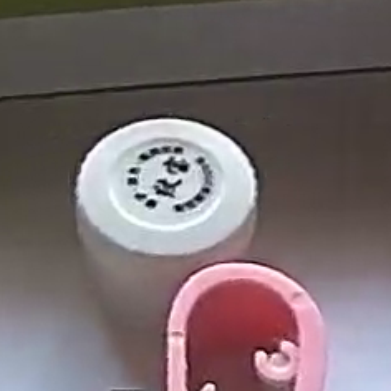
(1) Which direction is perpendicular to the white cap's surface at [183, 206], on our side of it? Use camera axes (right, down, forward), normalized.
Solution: (0.01, -0.61, -0.79)
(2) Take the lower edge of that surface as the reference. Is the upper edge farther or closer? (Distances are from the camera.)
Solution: Farther.
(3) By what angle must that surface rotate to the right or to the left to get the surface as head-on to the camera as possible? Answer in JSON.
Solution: {"turn": "none", "degrees": 0}
